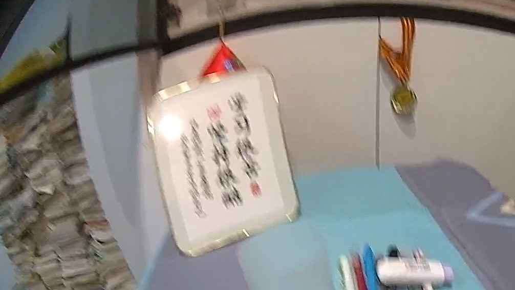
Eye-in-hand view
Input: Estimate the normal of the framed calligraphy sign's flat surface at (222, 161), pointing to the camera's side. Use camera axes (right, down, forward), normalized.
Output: [0.06, -0.20, -0.98]
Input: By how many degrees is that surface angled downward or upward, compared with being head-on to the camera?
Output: 9 degrees up.
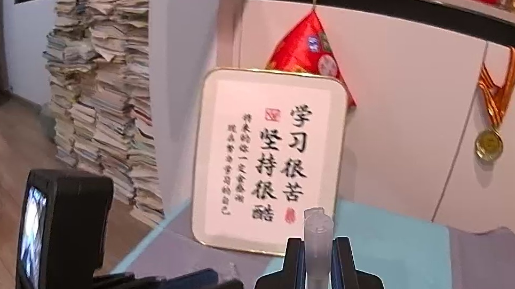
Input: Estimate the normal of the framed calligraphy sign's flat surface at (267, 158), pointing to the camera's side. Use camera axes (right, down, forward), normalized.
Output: [-0.14, 0.02, -0.99]
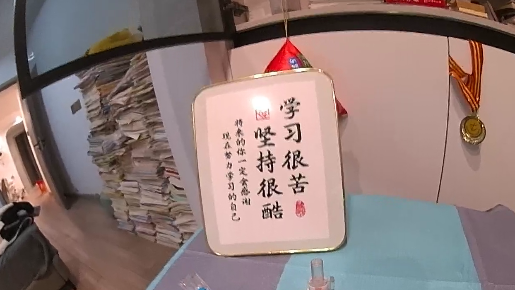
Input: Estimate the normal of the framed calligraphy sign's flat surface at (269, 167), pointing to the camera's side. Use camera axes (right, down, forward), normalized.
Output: [-0.23, -0.12, -0.97]
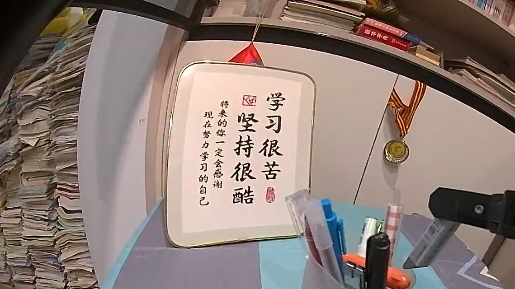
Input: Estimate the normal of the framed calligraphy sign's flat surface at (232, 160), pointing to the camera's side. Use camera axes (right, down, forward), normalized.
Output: [0.28, -0.21, -0.94]
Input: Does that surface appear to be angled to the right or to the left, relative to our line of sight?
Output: Right.
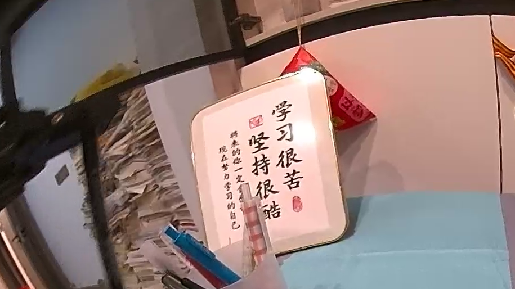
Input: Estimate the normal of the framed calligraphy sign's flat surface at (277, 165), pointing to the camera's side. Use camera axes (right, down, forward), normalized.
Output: [-0.39, -0.23, -0.89]
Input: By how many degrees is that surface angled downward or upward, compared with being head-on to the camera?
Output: 11 degrees up.
